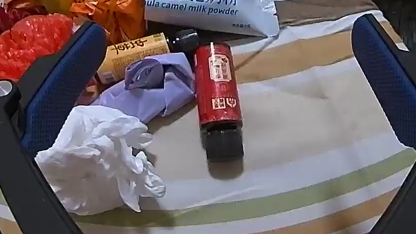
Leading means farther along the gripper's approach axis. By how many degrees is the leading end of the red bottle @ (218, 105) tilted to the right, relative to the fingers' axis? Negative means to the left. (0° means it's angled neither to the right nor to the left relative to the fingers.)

-7

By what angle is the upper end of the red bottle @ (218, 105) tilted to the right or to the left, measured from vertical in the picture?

6 deg to the left

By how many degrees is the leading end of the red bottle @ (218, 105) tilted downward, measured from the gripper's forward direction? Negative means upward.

-29

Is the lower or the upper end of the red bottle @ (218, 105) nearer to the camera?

the lower end

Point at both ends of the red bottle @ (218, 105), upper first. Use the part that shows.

(212, 41) and (226, 167)

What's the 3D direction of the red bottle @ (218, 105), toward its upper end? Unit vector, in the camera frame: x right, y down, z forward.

[-0.08, -0.98, 0.21]

